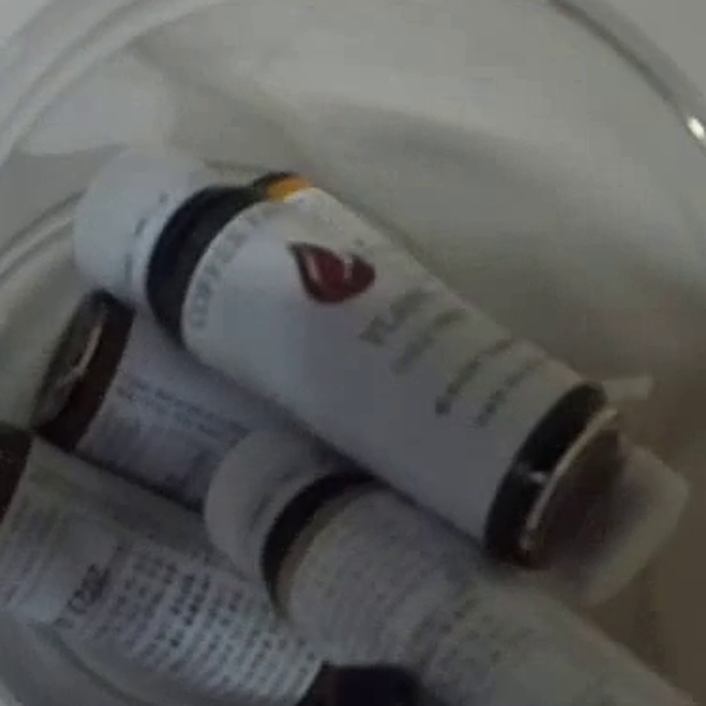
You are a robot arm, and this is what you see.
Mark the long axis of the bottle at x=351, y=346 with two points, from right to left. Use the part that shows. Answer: x=598, y=504 and x=91, y=180
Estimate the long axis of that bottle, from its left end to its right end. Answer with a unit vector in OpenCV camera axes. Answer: [0.80, 0.50, -0.33]
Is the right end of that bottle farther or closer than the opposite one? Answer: Closer.
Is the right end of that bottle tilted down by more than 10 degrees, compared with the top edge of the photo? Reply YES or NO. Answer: YES
